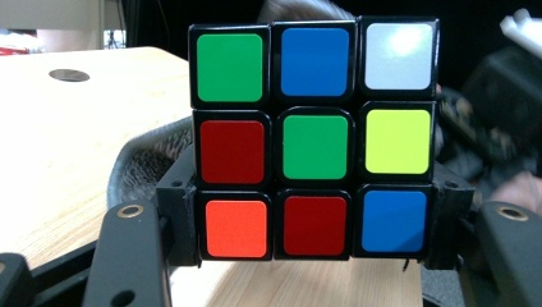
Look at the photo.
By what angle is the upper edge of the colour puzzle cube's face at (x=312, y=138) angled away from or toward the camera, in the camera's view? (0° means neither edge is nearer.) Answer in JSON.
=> {"direction": "toward", "degrees": 7}
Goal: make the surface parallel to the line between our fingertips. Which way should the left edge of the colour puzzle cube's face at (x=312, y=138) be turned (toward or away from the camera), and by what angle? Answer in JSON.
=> {"turn": "toward", "degrees": 4}
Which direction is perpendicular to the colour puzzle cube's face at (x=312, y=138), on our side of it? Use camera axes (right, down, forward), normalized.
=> x=-0.07, y=0.17, z=-0.98
